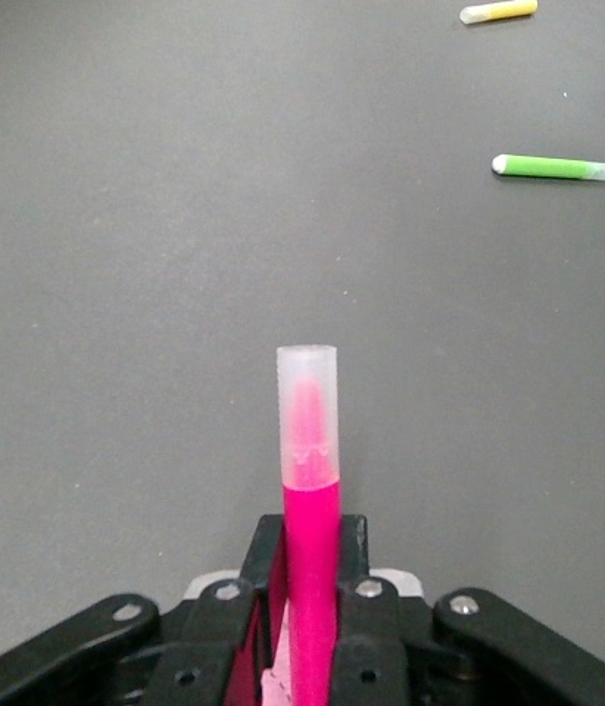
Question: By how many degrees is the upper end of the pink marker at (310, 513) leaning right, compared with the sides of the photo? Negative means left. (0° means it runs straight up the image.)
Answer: -1

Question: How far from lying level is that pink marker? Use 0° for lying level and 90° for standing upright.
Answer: 35 degrees

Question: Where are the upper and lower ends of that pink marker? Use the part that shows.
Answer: (308, 346) and (312, 705)

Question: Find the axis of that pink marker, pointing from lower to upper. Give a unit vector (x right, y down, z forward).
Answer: (-0.01, -1.00, -0.06)

